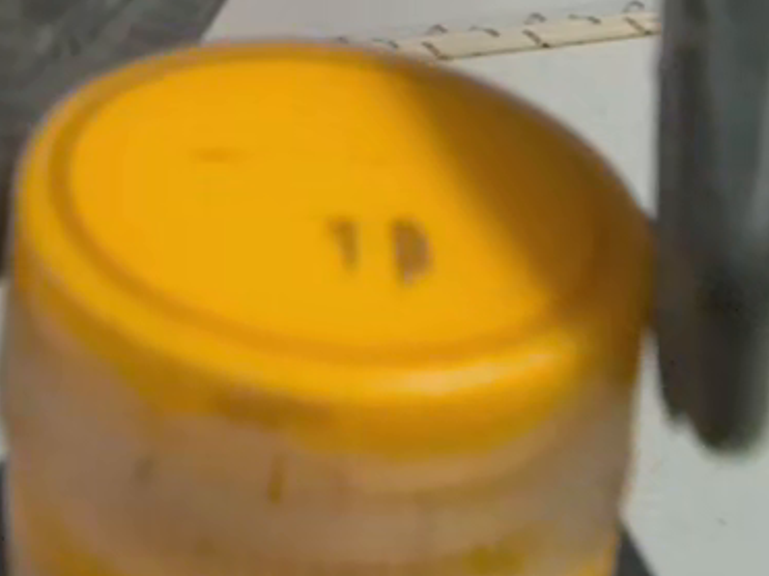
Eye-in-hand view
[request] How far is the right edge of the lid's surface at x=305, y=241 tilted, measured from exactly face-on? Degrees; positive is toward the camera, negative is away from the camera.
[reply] -6
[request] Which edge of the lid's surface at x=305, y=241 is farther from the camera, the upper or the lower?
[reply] Upper.
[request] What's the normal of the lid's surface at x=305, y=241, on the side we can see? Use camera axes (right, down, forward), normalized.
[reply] [0.09, -0.76, -0.65]
